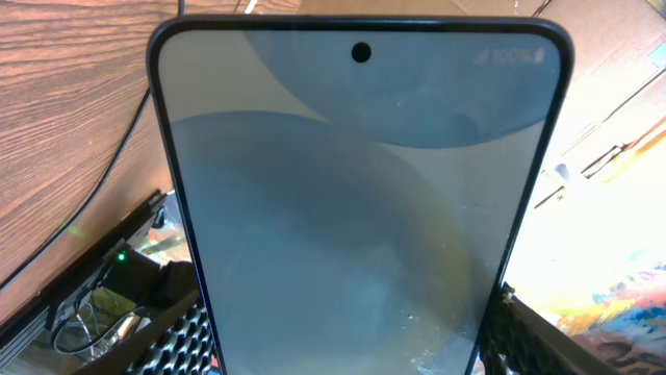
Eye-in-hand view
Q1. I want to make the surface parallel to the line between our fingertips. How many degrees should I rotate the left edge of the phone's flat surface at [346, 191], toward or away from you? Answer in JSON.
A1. {"turn": "toward", "degrees": 1}

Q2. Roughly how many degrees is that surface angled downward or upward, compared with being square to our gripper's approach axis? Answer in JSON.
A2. {"direction": "down", "degrees": 1}

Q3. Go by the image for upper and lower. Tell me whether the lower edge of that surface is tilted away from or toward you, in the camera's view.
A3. Away.

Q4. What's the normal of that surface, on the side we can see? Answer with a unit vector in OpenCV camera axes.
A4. x=-0.03, y=0.45, z=-0.89

